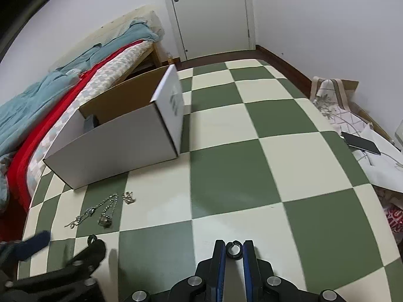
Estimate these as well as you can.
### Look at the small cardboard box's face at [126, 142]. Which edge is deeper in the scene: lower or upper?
The lower edge.

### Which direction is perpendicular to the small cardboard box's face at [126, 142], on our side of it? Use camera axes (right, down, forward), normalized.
x=0.05, y=0.69, z=-0.73

